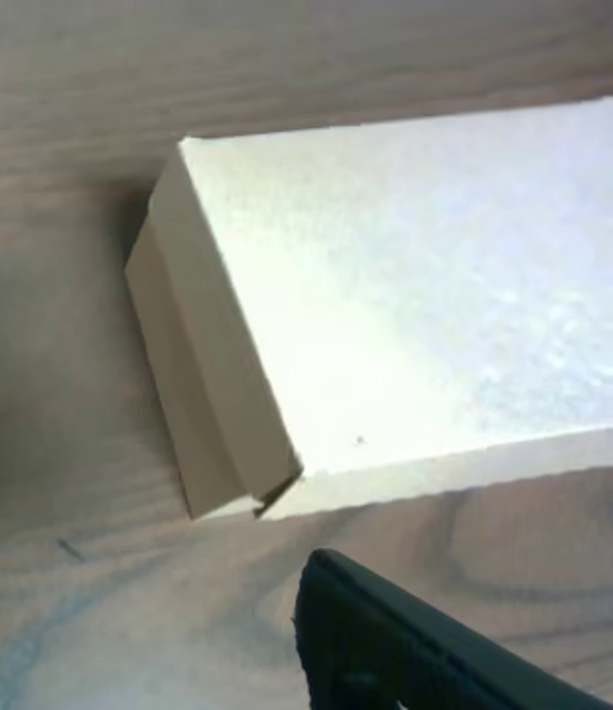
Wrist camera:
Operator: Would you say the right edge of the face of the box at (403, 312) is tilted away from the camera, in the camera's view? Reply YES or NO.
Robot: YES
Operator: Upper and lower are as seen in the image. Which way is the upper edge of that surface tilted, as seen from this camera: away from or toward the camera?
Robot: away from the camera
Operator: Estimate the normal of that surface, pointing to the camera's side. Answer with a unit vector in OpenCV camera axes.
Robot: (0.43, -0.44, -0.79)
